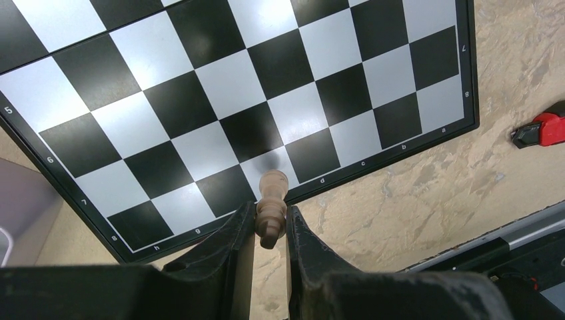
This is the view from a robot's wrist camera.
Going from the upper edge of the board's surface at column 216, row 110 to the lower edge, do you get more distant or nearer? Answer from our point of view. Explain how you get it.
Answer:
Normal (right, down, forward): (0.16, 0.40, -0.90)
Result: More distant.
